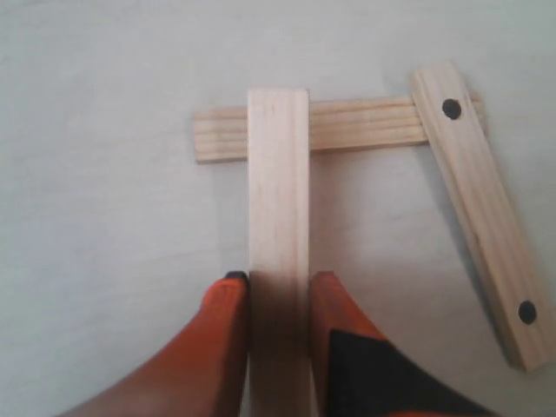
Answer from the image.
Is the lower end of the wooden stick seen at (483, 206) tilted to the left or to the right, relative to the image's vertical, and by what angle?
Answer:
right by 20°
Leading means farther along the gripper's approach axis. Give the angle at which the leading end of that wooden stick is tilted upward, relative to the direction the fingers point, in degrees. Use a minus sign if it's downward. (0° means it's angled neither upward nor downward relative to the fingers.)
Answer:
57
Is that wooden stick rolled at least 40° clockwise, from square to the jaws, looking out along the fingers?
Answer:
no
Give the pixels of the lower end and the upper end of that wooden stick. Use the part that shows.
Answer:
(542, 367) and (430, 65)
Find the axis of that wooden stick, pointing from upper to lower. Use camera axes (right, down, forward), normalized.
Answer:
x=0.25, y=0.95, z=-0.16
